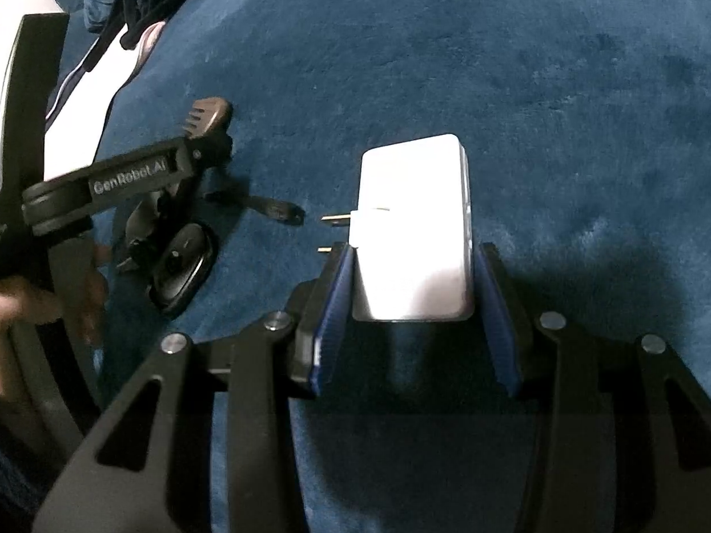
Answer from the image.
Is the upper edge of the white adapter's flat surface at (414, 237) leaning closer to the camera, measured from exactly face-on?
No

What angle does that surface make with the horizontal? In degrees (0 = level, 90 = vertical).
5°

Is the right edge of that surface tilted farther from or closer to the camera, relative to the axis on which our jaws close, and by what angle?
15° closer

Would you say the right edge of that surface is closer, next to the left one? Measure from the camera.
Yes

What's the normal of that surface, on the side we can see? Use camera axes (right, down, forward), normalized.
x=-0.39, y=-0.18, z=-0.90

